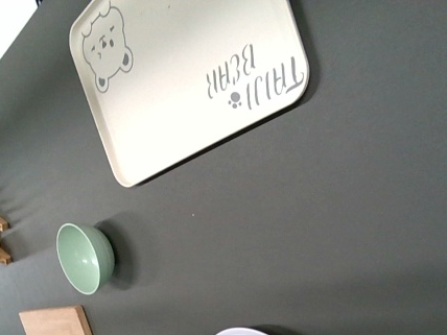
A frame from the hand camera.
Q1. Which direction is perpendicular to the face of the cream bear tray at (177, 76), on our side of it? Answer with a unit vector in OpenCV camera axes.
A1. x=-0.63, y=0.11, z=-0.77

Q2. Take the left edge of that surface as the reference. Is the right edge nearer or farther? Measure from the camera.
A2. Nearer.

